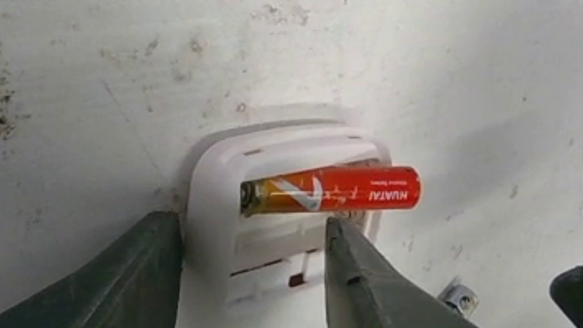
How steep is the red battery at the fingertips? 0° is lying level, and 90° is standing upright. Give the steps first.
Ends: right (420, 185); left (240, 196)
Axis, left to right (right, down, forward): (0.88, -0.03, 0.47)
Up: (0.69, 0.32, -0.64)
Result: 18 deg
